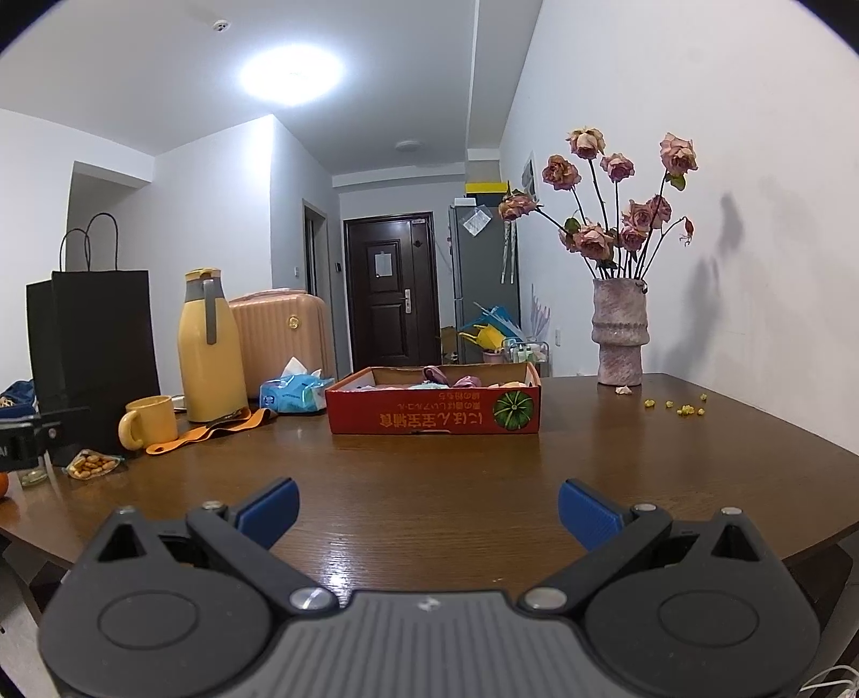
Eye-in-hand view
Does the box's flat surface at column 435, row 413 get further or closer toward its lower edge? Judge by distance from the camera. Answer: further
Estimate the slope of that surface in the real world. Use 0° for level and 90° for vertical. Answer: 87°
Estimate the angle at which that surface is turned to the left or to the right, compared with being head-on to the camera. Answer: 10° to the left
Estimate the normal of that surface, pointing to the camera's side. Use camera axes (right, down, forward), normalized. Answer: (-0.18, 0.17, -0.97)
